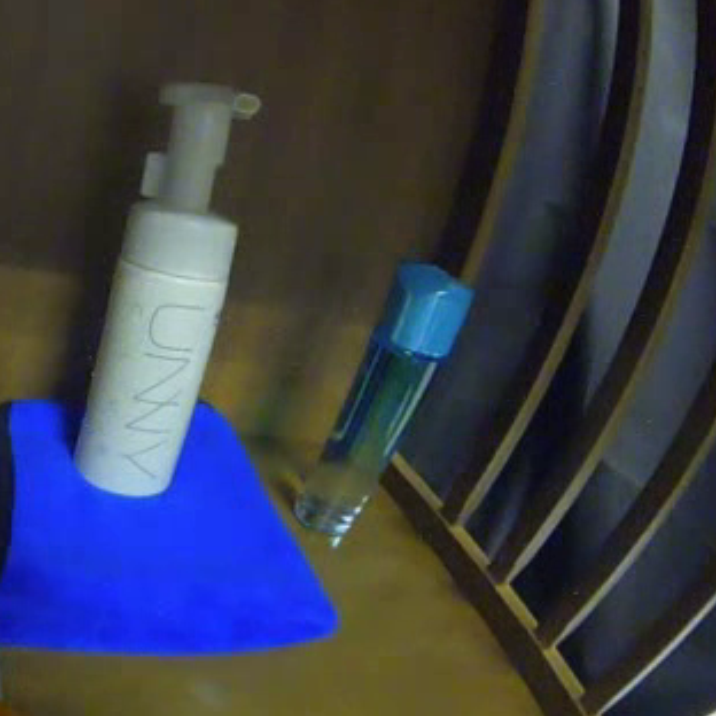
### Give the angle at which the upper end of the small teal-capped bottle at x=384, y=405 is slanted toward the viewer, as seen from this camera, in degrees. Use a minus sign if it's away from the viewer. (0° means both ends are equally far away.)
25

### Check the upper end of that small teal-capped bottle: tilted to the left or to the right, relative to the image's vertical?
right

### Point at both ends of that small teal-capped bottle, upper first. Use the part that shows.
x=441, y=269 and x=311, y=536

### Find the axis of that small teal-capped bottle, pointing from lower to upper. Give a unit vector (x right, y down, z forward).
x=0.35, y=-0.86, z=-0.36

